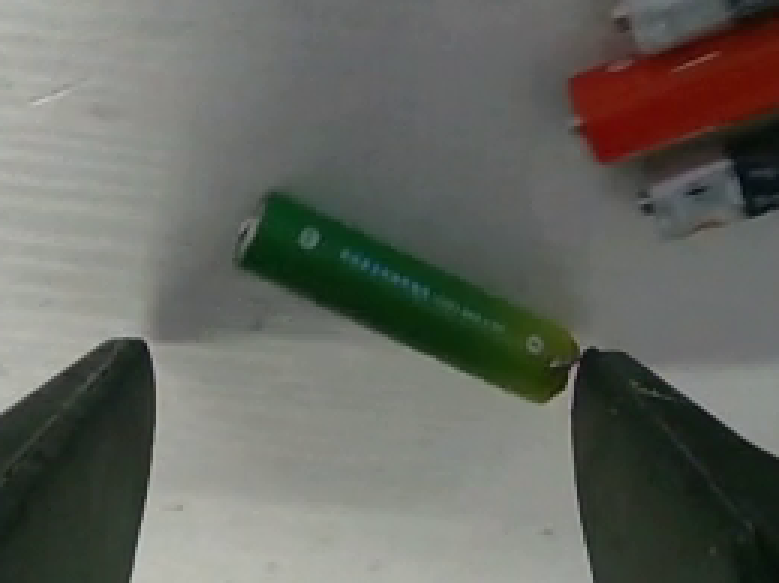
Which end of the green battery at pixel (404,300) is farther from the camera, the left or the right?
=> the right end
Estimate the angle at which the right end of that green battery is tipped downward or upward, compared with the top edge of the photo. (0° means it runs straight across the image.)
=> downward by 26 degrees
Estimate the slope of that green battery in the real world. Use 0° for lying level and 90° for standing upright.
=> 5 degrees
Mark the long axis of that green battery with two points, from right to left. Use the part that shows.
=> (567,381) and (243,220)
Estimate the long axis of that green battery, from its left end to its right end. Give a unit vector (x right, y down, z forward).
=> x=0.87, y=0.43, z=0.22
